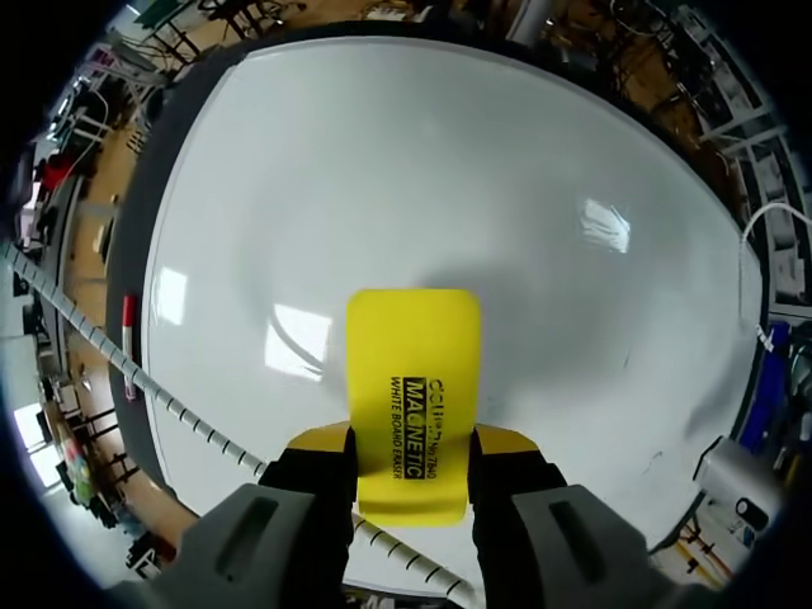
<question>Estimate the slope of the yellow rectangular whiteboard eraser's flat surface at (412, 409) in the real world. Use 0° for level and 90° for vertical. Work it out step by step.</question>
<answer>Normal (right, down, forward): x=-0.03, y=-0.03, z=-1.00
Up: x=-0.06, y=0.04, z=-1.00
Result: 4 degrees</answer>
